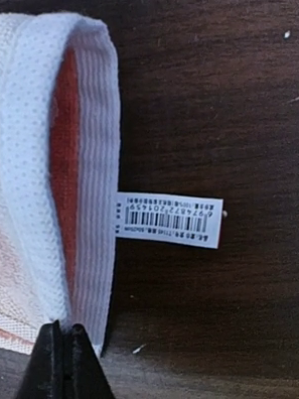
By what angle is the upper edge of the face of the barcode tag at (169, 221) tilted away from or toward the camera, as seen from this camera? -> Toward by 13 degrees.
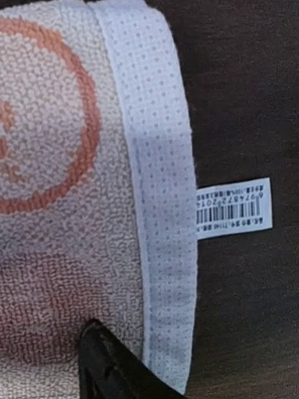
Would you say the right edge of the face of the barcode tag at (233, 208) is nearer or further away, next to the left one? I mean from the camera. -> Further away.
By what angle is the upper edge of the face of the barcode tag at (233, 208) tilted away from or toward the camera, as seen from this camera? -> Toward by 12 degrees.
